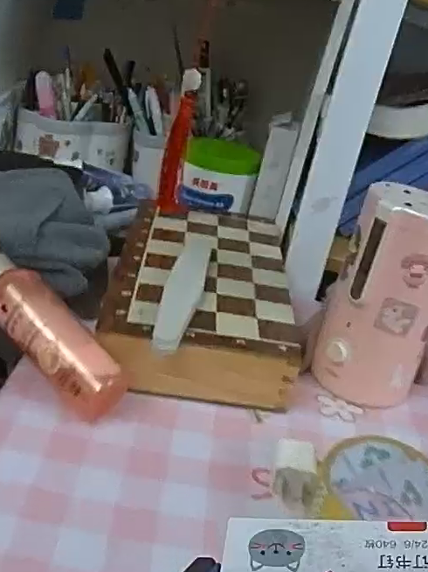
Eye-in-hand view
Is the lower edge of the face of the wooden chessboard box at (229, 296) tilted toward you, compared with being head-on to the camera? Yep
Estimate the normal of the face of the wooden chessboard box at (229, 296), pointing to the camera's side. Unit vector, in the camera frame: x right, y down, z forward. x=0.18, y=-0.89, z=-0.42
